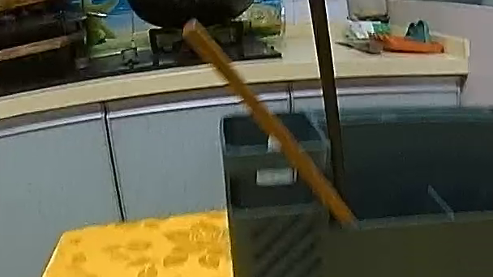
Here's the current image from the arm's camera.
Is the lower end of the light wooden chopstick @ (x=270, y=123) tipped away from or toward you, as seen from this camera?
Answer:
Away from me.
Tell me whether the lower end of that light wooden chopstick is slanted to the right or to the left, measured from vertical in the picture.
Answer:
To the right.
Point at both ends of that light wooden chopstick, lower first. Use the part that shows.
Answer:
(x=352, y=226) and (x=186, y=23)
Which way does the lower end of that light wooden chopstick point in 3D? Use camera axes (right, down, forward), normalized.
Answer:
x=0.56, y=0.64, z=0.53
